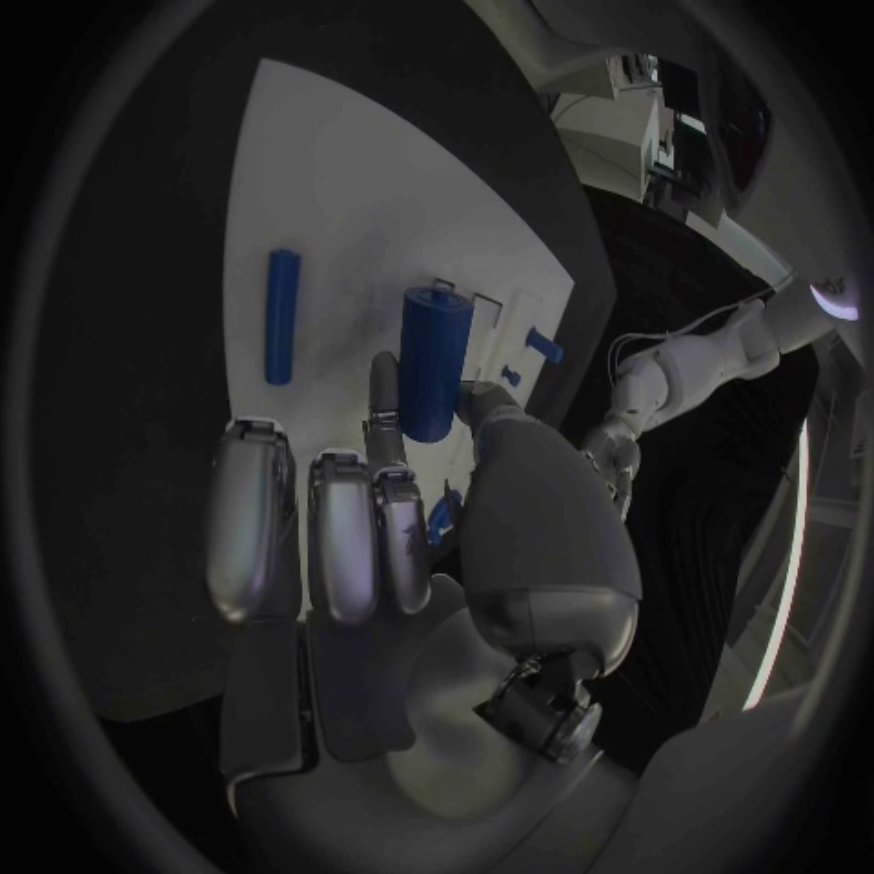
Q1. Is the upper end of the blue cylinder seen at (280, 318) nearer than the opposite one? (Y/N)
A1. Y

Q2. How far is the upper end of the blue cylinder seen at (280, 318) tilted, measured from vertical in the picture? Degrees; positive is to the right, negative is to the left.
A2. 3

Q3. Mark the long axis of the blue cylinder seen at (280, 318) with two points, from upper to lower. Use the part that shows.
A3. (285, 250) and (279, 384)

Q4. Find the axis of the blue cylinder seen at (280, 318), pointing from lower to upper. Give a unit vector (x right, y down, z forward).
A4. [0.31, -0.79, -0.54]

